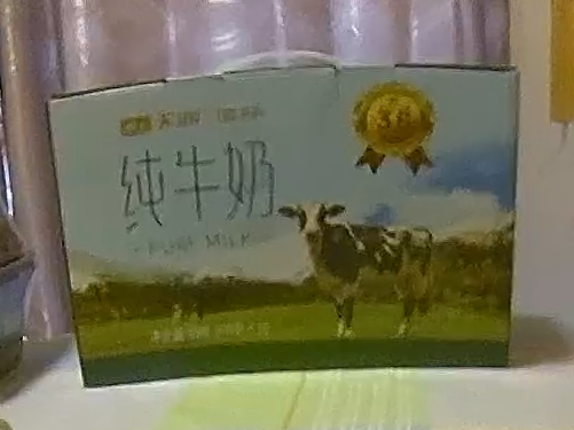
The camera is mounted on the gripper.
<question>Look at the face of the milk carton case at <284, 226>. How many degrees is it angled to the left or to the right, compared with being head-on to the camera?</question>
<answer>3 degrees left</answer>
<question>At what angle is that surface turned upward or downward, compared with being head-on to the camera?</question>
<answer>6 degrees down</answer>
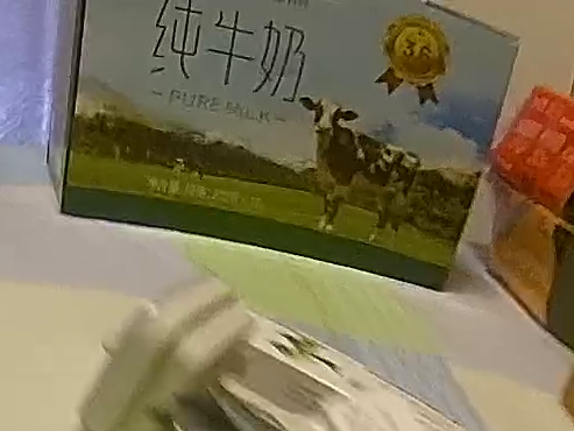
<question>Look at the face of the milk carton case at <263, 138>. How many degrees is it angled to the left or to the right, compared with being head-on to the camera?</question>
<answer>18 degrees right</answer>
